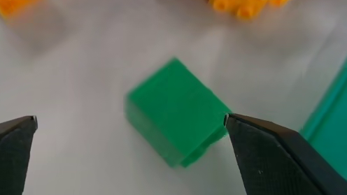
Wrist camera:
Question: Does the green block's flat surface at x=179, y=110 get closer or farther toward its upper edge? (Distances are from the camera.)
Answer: Farther

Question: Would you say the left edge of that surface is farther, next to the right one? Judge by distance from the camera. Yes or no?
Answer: No

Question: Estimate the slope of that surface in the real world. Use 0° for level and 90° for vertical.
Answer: 4°

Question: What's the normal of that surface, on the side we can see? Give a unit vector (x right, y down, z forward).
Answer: [0.13, -0.36, -0.92]

